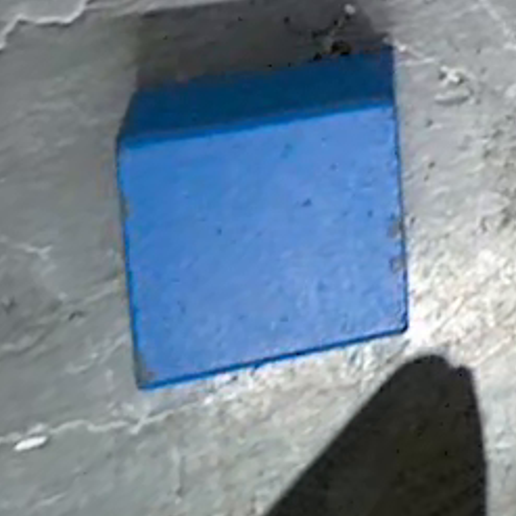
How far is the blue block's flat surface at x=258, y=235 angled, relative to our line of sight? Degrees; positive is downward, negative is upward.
26

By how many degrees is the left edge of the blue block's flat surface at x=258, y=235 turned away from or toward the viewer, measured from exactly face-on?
3 degrees away from the viewer

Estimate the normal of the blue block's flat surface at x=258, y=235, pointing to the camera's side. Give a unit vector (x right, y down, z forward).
(-0.05, 0.44, -0.90)

